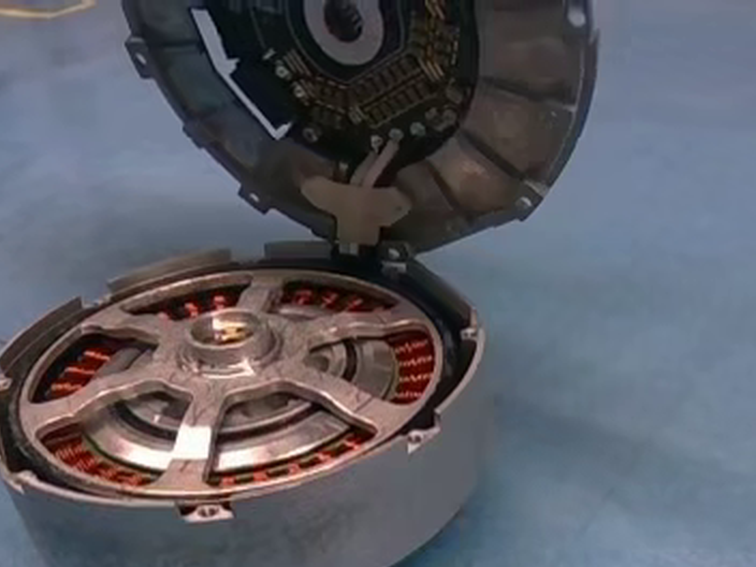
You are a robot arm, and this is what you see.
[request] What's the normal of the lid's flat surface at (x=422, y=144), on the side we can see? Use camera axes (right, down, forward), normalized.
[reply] (-0.49, 0.24, -0.84)
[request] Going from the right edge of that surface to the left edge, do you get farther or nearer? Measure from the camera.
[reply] Farther.
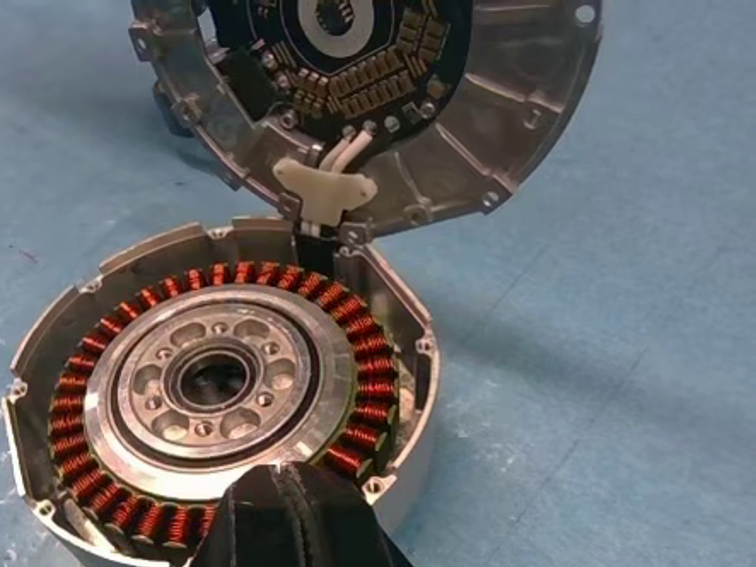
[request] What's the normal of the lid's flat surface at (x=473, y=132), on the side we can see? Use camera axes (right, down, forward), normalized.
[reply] (-0.45, 0.47, -0.76)
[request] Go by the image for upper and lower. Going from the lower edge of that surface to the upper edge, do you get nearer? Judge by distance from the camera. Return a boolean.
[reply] True
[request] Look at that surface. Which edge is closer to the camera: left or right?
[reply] Right.
